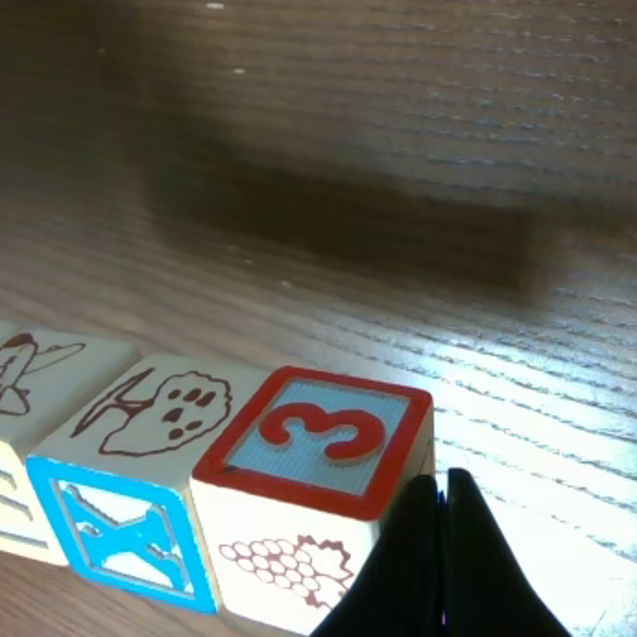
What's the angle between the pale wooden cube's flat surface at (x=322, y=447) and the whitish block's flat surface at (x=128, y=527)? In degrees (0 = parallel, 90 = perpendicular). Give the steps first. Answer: Normal (right, down, forward): [-0.12, -0.84, -0.53]
Other normal: [-0.42, 0.48, -0.77]
Result: 86°
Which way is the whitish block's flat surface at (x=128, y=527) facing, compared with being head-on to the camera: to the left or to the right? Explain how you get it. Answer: Normal (right, down, forward): [-0.42, 0.48, -0.77]
Result: Left
